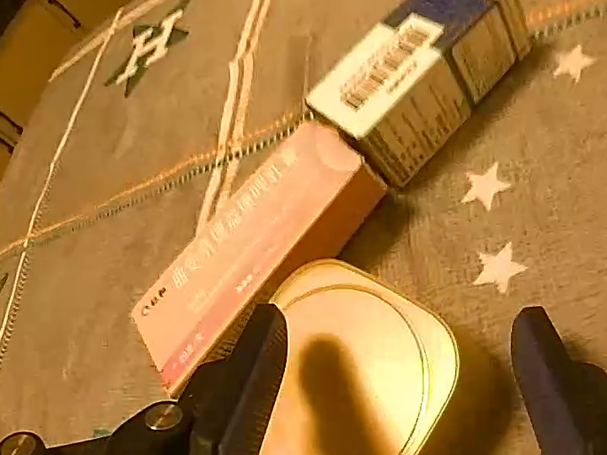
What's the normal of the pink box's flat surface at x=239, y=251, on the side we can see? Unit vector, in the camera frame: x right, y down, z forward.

[-0.57, -0.44, -0.69]

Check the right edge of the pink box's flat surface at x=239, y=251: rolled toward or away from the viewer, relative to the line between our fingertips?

Toward.

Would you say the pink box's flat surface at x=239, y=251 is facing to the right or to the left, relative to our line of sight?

Left.

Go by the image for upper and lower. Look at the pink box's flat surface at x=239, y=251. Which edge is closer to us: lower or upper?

Lower.

